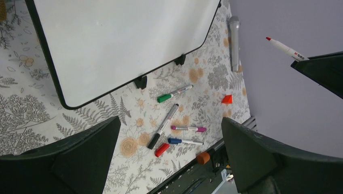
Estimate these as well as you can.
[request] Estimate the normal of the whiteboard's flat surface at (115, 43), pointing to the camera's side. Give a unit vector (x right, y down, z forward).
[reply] [0.74, 0.58, -0.33]
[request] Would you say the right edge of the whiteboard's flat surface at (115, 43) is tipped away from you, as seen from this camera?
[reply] yes
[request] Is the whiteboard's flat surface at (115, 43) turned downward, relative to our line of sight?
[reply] yes
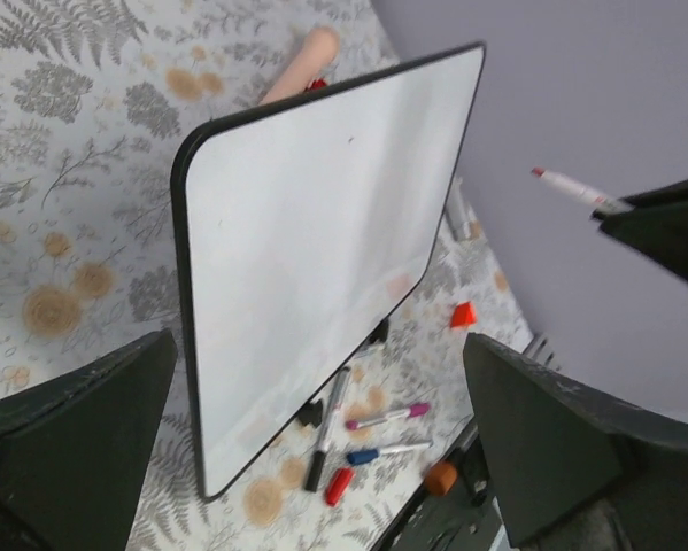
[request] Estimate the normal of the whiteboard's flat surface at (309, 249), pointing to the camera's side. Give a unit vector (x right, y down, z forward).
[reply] [0.84, 0.40, -0.37]
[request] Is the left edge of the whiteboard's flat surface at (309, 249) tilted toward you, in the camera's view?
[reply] yes
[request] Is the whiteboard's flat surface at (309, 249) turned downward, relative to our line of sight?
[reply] yes
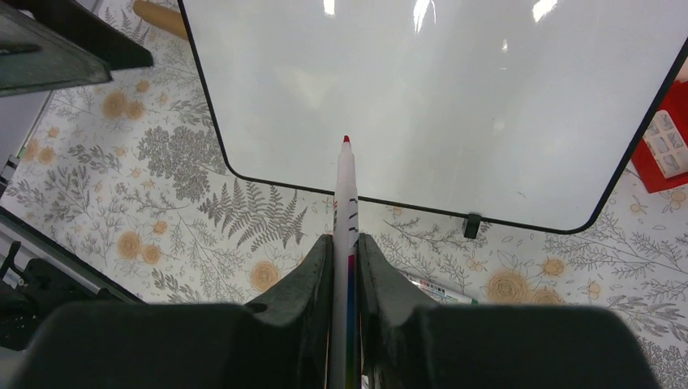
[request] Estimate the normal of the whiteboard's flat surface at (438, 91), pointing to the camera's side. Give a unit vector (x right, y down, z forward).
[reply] [-0.31, 0.60, -0.74]
